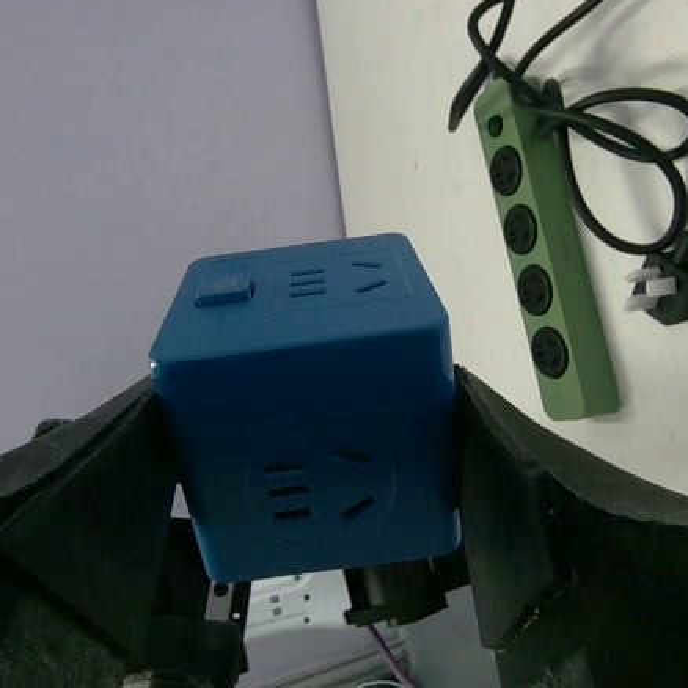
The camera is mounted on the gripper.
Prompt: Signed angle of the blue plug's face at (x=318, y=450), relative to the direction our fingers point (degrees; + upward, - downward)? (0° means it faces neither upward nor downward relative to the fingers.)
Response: 28

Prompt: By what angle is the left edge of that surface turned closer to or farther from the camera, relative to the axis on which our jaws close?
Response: 3 deg closer to the camera

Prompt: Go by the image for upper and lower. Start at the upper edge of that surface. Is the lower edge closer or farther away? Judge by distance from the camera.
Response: farther away

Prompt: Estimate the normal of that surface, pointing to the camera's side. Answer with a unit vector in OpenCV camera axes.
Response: [0.06, 0.43, -0.90]

